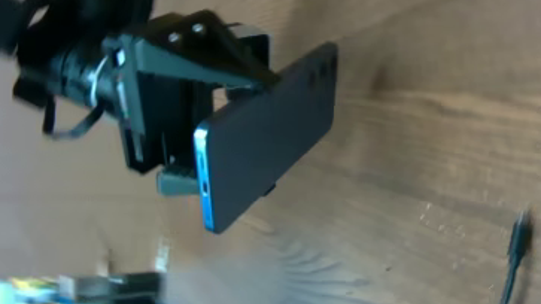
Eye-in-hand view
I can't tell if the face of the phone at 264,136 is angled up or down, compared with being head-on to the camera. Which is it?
down
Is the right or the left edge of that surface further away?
right
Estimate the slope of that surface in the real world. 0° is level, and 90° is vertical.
58°
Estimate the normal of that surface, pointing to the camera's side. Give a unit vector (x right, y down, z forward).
(0.82, 0.28, -0.50)
